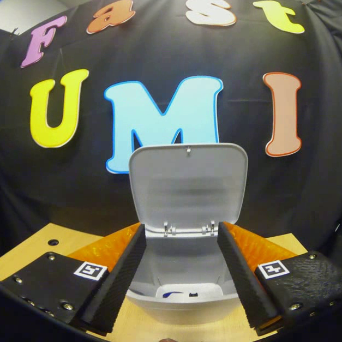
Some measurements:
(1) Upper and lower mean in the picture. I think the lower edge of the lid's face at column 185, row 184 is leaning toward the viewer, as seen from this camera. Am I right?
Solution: nope
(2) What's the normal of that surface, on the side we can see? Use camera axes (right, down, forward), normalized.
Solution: x=-0.06, y=0.41, z=-0.91
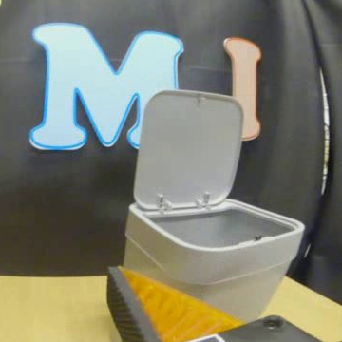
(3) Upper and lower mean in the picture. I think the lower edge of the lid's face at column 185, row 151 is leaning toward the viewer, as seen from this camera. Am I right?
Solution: nope
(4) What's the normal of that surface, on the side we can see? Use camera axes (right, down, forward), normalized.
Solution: x=0.52, y=0.21, z=-0.83
